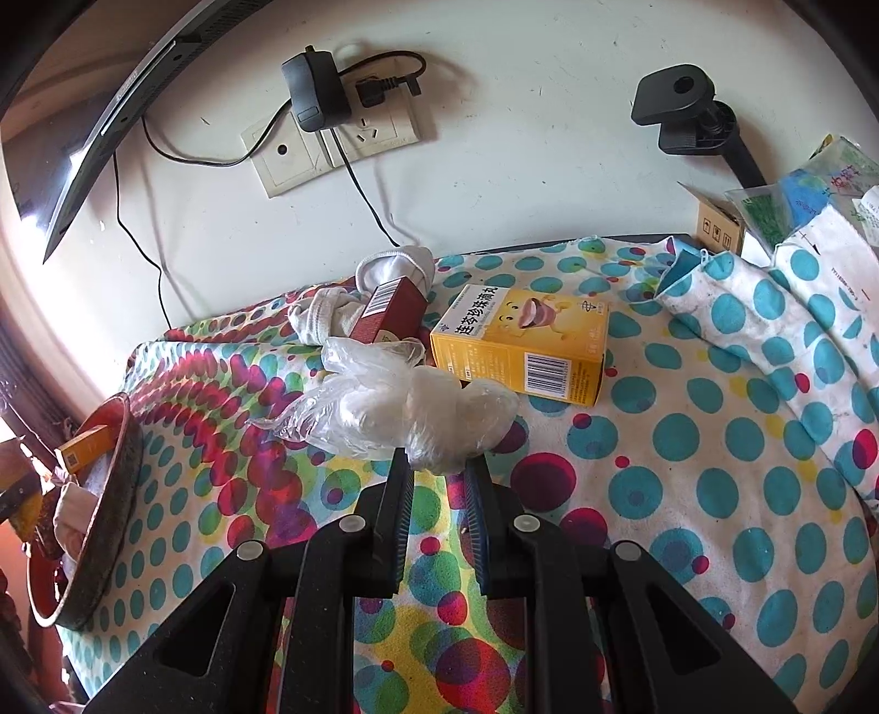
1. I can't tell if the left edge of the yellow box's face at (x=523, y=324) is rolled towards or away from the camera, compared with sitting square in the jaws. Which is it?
Away from the camera
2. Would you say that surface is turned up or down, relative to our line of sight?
Up
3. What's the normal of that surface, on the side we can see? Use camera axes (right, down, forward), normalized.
[-0.17, -0.74, -0.65]
